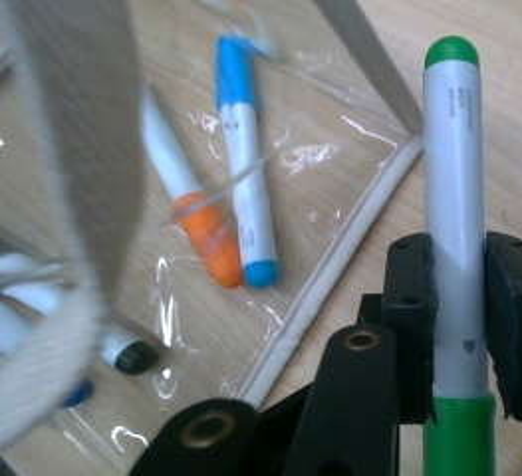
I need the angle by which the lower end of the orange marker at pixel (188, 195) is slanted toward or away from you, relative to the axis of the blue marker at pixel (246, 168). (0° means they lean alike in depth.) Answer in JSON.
{"direction": "toward", "degrees": 9}
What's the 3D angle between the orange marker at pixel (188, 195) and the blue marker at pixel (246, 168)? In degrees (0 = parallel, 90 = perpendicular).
18°
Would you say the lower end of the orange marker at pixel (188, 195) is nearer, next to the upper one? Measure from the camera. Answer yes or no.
yes
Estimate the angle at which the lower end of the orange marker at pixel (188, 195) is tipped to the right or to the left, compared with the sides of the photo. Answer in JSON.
{"direction": "right", "degrees": 27}
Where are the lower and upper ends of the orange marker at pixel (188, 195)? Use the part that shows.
(235, 287) and (136, 90)
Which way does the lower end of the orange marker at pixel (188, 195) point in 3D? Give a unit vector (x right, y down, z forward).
[0.41, 0.79, -0.45]
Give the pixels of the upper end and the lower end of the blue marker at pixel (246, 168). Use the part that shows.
(226, 36) and (264, 286)
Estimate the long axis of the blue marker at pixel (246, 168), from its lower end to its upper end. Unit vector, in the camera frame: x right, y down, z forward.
[-0.14, -0.93, 0.35]
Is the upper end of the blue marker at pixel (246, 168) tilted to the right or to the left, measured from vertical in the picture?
left
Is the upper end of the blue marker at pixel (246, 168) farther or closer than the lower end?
farther
